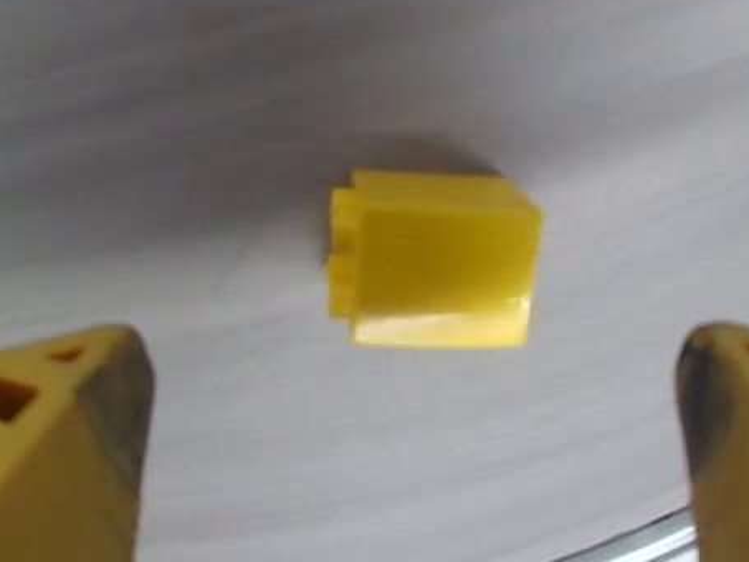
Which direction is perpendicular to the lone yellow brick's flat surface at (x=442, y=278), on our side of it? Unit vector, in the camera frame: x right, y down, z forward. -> x=0.07, y=0.39, z=-0.92
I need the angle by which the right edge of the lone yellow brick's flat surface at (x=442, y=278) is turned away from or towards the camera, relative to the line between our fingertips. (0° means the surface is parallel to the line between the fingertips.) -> Away by 6 deg
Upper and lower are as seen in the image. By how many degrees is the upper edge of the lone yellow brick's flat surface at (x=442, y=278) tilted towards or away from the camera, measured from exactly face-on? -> Towards by 23 deg
